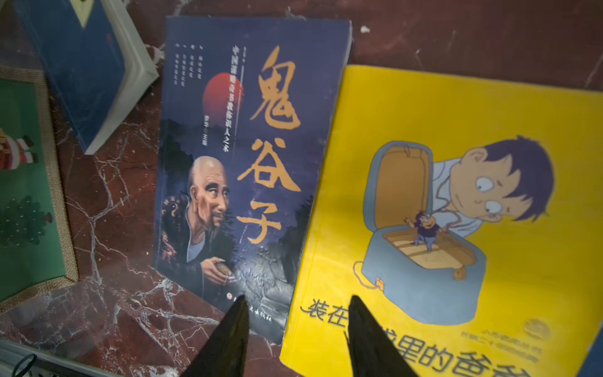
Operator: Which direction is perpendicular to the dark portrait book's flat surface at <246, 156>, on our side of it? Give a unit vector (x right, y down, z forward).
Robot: x=-0.34, y=0.16, z=-0.93
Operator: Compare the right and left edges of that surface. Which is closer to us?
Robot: Right.
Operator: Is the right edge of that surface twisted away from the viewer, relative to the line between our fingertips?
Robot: Nope.
